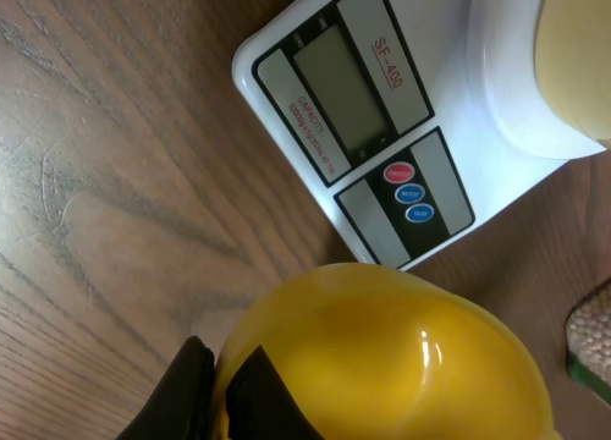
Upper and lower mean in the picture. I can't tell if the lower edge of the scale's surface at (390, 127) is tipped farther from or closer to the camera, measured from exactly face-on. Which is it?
Farther.

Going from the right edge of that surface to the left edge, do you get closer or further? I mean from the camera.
Closer.

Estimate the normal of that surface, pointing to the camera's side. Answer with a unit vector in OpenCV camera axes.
x=0.32, y=0.52, z=-0.79

